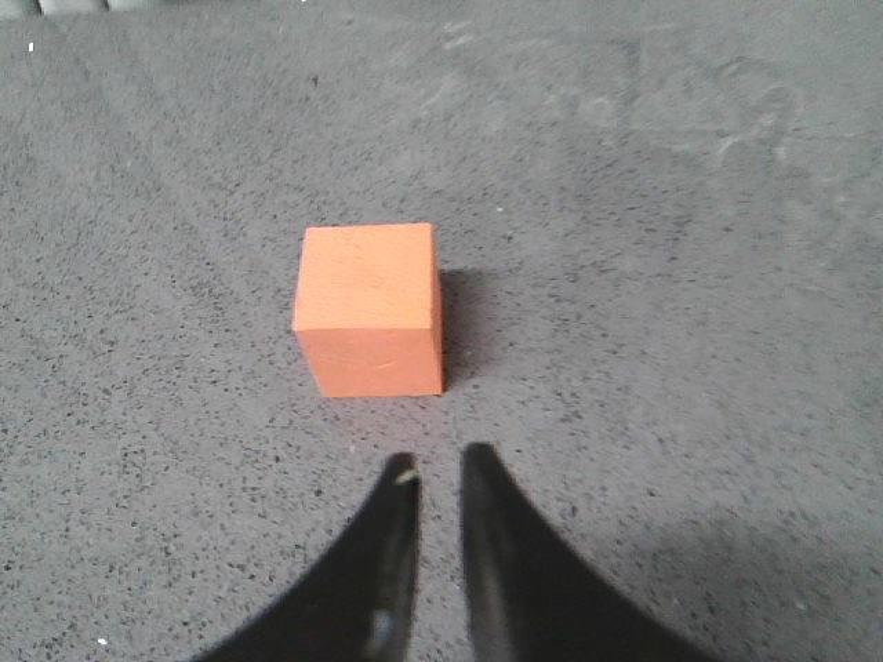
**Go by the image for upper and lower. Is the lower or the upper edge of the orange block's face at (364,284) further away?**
Upper

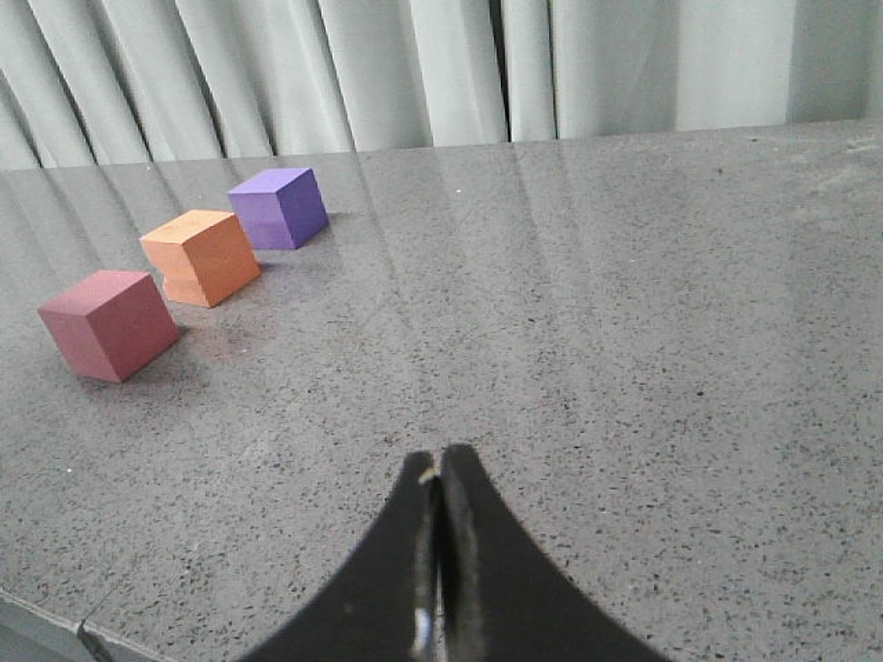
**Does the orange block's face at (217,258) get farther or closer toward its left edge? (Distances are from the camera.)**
Closer

